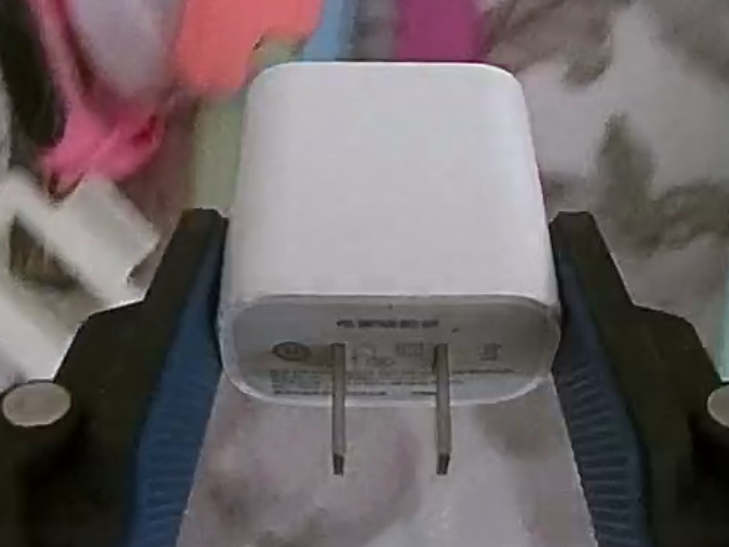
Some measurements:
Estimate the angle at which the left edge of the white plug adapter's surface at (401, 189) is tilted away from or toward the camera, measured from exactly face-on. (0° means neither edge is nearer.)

Toward by 3°

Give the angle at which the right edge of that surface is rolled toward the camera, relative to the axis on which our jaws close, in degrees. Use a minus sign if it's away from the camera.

-1

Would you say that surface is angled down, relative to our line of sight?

No

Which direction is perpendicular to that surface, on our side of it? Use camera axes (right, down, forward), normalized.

x=0.01, y=-0.53, z=-0.85

